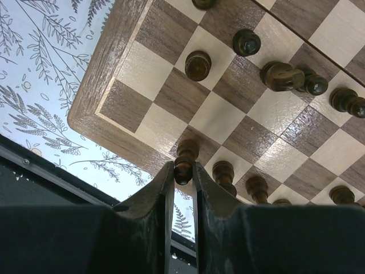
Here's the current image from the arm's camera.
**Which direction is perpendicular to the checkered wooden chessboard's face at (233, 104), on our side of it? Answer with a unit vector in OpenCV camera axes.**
[-0.09, 0.41, -0.91]

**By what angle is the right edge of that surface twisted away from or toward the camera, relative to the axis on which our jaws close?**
Toward by 5°

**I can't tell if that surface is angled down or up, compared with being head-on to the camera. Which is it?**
Down

